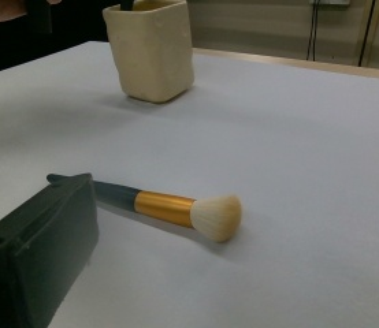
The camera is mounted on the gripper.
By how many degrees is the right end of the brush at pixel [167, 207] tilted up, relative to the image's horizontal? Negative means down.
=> -13
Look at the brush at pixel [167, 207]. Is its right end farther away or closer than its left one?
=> Closer.
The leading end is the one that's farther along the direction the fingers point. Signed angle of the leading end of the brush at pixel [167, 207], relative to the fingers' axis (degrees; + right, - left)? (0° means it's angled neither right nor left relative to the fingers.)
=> -61
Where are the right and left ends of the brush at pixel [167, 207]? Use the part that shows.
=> [239, 224] and [91, 189]
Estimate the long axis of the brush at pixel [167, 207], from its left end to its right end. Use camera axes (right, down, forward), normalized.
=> x=0.84, y=0.12, z=-0.53
